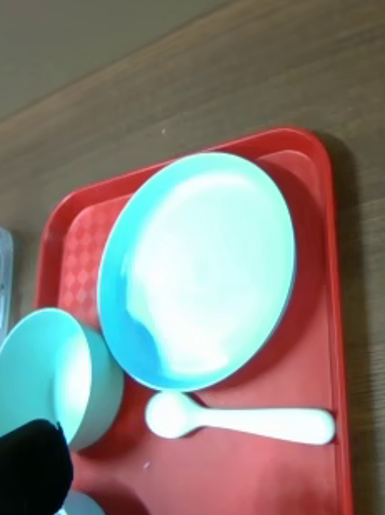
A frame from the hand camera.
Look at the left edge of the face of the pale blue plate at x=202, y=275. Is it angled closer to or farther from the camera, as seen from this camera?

Farther.

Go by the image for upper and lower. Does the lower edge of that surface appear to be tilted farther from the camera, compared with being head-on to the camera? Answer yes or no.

No.

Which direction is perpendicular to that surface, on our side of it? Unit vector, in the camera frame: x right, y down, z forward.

x=-0.63, y=-0.22, z=-0.75

